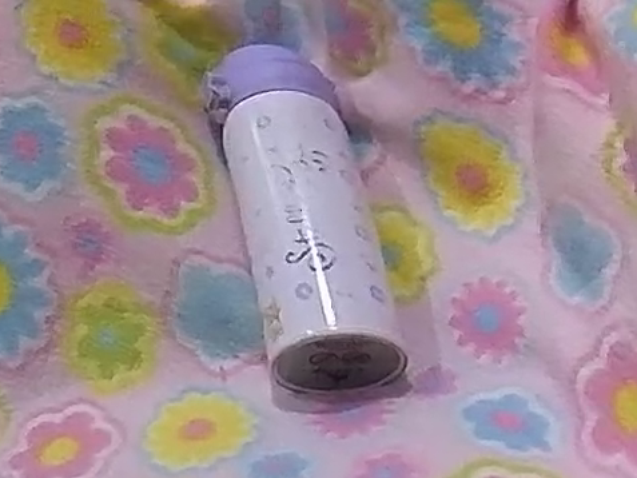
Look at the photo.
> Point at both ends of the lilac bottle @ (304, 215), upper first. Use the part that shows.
(256, 44) and (341, 390)
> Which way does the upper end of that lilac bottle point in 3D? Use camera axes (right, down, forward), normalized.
[-0.14, -0.81, 0.57]
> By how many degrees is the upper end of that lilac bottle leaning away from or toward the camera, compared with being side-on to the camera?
38° away
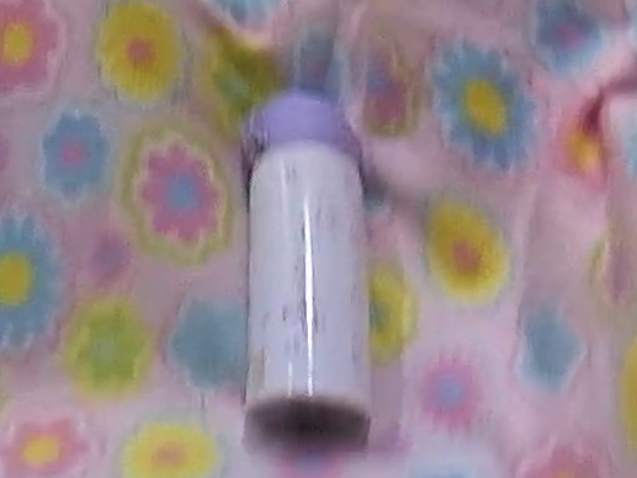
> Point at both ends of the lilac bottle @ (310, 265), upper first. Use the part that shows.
(301, 93) and (311, 440)
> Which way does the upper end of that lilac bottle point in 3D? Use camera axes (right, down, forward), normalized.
[-0.01, -0.83, 0.56]
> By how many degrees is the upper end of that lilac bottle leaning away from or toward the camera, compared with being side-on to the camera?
34° away
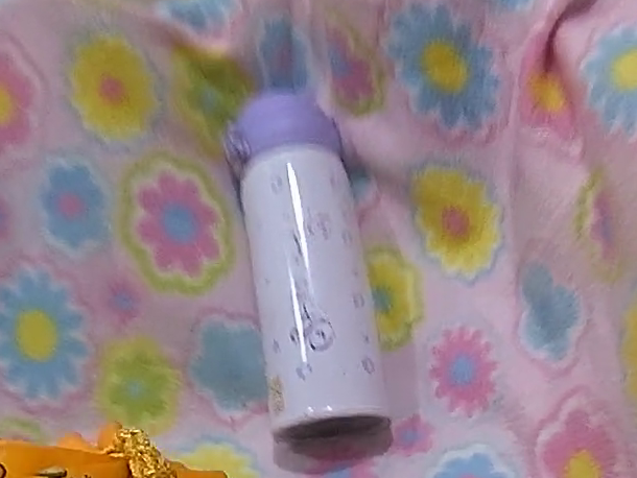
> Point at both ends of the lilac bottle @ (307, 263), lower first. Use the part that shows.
(328, 437) and (273, 91)
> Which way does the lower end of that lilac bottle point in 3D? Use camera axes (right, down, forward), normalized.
[0.15, 0.88, -0.44]
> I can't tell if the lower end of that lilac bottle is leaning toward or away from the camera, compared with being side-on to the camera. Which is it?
toward
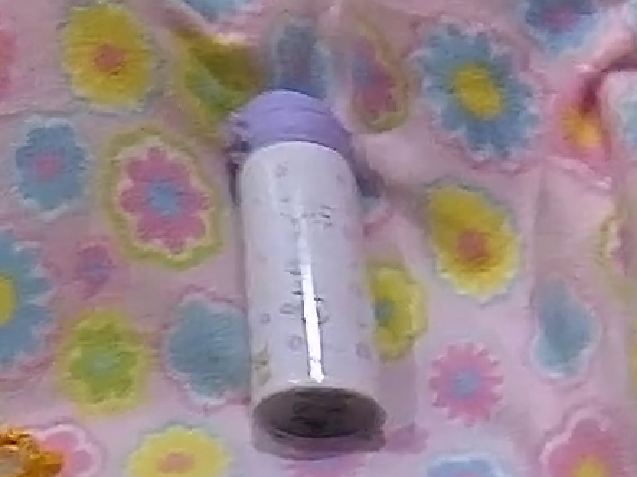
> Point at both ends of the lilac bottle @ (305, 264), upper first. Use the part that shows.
(289, 91) and (312, 440)
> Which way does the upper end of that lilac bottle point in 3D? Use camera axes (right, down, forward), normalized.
[-0.02, -0.82, 0.57]
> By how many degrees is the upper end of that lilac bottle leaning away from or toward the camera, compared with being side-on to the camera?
34° away
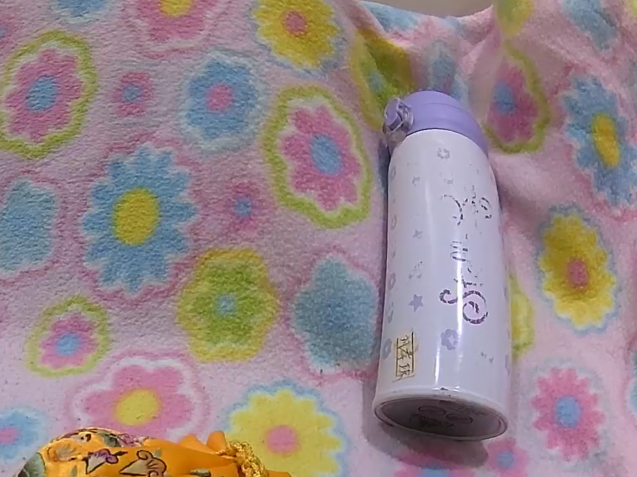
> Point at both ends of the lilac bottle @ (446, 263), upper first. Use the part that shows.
(423, 91) and (441, 437)
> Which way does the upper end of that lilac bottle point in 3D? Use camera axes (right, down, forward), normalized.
[0.10, -0.80, 0.59]
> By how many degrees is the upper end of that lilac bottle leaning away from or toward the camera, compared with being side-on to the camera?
40° away
